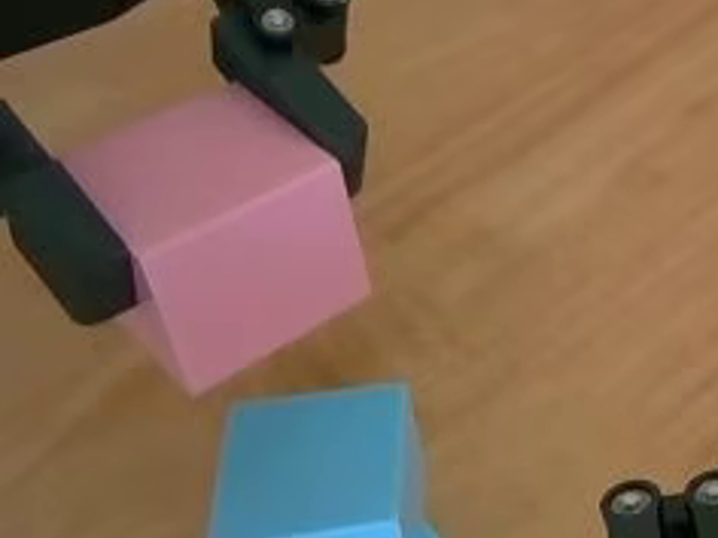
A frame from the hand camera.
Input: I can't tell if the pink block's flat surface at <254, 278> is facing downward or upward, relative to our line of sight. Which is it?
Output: downward
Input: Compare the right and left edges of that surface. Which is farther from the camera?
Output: the right edge
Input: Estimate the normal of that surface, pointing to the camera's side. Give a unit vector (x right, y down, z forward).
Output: (0.53, 0.48, -0.70)
